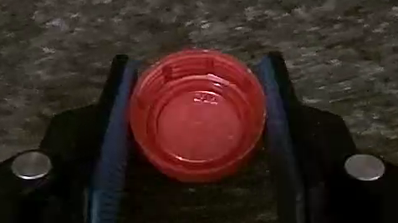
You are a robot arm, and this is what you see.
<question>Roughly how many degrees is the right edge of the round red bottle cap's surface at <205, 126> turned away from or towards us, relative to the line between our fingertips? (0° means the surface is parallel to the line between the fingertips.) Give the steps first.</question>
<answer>Normal (right, down, forward): (-0.03, -0.25, -0.97)
Line between the fingertips: (1.00, 0.00, 0.02)
Result: Towards us by 3°</answer>
